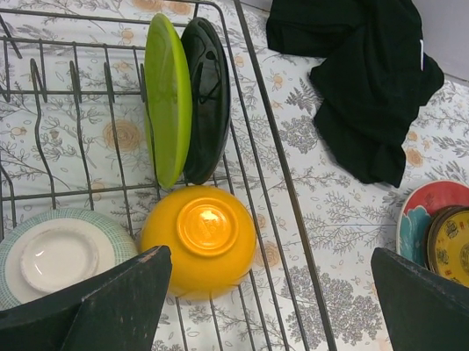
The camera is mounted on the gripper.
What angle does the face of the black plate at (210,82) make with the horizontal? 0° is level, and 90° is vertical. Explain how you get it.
Normal (right, down, forward): (-0.84, -0.02, -0.54)
Up: (0.24, -0.41, -0.88)
Result: 74 degrees
